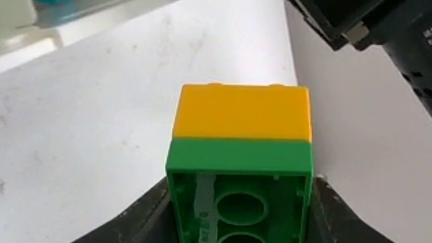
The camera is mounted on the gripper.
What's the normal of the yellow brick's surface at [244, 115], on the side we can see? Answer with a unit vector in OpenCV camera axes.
(-0.05, -0.71, -0.70)

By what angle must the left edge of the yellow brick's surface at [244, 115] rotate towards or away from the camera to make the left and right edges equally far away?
turn it towards the camera by 1 degree

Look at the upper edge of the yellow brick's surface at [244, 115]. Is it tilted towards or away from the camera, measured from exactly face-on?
away

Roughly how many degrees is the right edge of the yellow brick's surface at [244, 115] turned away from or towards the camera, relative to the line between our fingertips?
away by 2 degrees

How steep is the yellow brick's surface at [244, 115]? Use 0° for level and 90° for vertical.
70 degrees

